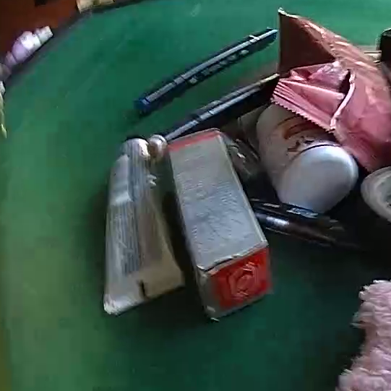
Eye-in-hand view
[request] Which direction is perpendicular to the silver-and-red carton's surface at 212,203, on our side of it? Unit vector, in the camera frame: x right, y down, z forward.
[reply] x=-0.09, y=-0.78, z=-0.62
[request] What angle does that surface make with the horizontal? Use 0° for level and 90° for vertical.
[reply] 7°
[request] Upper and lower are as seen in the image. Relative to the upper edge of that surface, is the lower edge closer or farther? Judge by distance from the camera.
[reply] closer
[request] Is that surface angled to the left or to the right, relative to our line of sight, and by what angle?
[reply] 6° to the left
